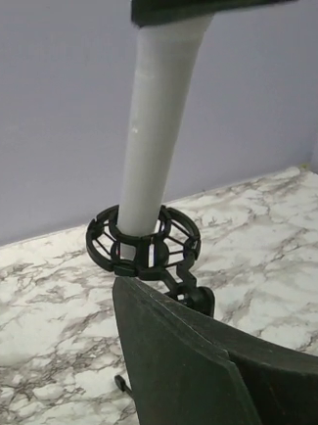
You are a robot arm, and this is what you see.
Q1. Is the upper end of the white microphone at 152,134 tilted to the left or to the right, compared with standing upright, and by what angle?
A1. 6 deg right.

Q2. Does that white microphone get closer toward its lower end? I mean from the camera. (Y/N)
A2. N

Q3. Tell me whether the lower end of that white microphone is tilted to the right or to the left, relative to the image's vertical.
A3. Left.

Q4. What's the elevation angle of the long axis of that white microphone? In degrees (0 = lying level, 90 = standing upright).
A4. 81 deg.

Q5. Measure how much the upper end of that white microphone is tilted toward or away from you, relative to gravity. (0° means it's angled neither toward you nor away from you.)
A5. 8 deg toward.

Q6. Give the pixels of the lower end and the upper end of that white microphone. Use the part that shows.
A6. 134,236 and 172,15

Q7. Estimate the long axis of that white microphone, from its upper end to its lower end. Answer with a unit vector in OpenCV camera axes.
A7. x=-0.15, y=0.75, z=0.65

